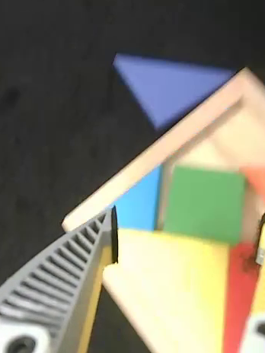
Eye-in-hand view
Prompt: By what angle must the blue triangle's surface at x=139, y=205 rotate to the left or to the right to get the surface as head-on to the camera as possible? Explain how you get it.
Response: Normal (right, down, forward): (-0.19, -0.14, -0.97)
Result: turn it to the right by 10°

